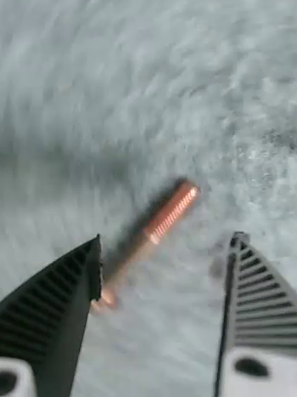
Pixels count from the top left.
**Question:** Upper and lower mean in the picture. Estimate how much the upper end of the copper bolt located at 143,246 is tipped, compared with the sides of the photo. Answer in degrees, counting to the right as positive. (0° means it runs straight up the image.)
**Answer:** 39

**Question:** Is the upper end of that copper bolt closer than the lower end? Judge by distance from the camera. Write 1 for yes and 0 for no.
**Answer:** 1

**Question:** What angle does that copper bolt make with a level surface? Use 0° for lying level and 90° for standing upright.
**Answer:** 3°

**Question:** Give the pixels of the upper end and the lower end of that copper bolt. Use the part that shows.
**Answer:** 193,184 and 91,309

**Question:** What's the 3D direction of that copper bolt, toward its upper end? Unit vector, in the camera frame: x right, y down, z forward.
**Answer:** (0.58, -0.75, -0.32)

